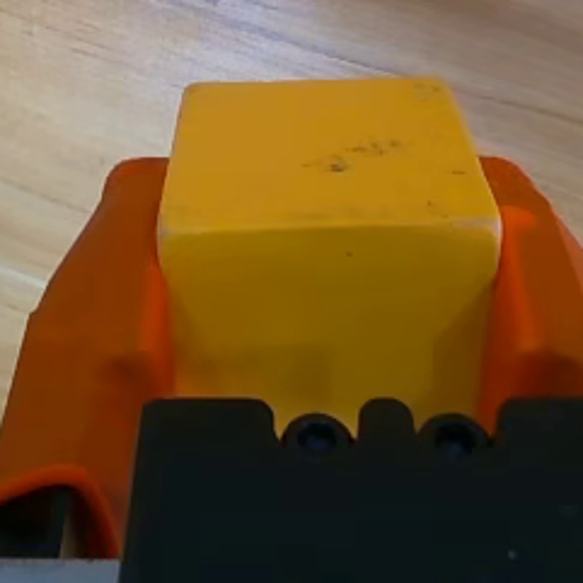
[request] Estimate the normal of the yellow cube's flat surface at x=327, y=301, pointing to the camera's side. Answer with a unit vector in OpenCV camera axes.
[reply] [0.01, 0.60, -0.80]
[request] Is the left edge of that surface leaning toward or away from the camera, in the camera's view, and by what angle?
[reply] 3 deg toward the camera
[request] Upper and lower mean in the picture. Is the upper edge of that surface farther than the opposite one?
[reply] no
